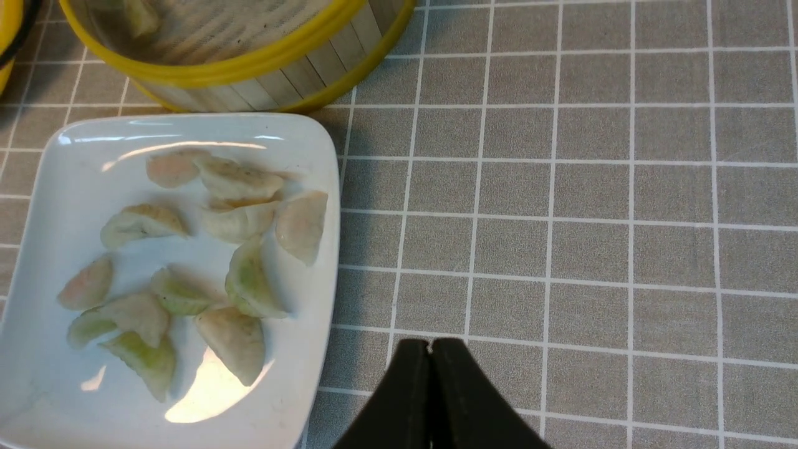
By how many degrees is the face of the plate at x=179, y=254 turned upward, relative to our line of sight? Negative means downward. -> 15
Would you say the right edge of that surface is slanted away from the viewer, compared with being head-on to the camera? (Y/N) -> N
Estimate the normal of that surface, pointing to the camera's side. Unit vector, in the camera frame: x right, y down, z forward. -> x=-0.23, y=-0.26, z=-0.94
